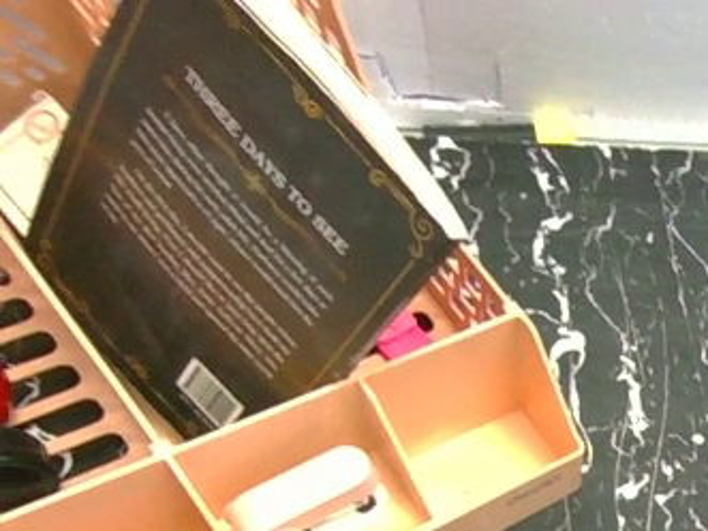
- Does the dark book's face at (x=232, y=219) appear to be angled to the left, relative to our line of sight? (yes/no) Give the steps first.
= Normal (right, down, forward): (-0.68, 0.24, -0.69)
Result: Yes
